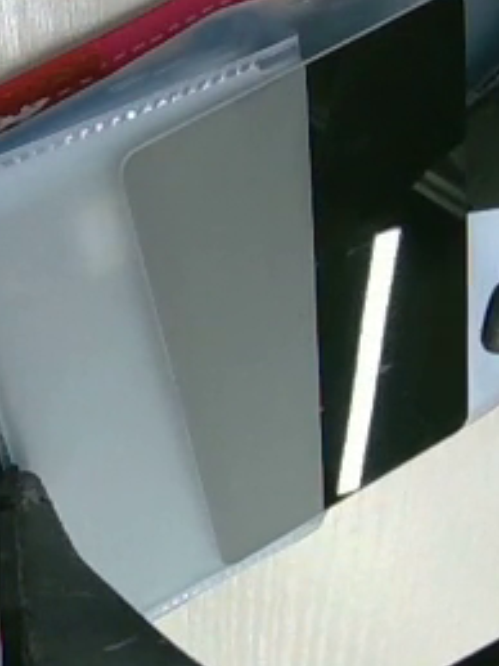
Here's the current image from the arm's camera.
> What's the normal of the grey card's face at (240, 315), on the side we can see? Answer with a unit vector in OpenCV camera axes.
[0.57, 0.45, -0.69]
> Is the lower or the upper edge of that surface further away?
Lower.
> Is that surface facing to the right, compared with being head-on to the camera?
Yes.
